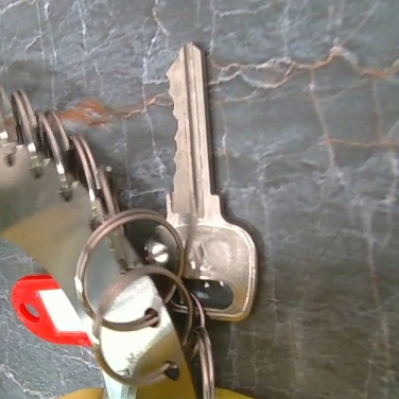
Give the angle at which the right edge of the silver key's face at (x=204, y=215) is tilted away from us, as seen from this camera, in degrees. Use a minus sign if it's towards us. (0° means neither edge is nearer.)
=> -31
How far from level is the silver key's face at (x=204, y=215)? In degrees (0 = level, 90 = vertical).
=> 0°
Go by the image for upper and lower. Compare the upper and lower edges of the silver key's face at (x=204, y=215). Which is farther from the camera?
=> Lower
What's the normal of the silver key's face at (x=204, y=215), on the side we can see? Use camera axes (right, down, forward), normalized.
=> x=-0.51, y=0.10, z=-0.85
